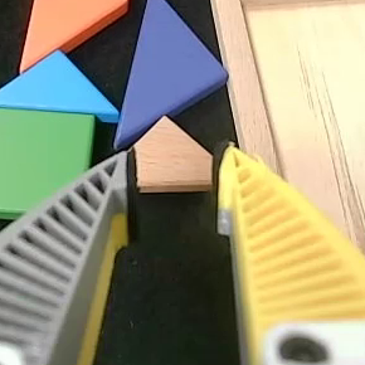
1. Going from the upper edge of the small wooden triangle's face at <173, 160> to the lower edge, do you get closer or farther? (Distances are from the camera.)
Closer
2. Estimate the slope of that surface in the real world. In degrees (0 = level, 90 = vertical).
3 degrees
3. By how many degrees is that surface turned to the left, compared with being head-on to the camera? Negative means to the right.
-4
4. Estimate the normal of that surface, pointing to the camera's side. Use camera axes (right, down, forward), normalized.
x=0.07, y=-0.34, z=-0.94
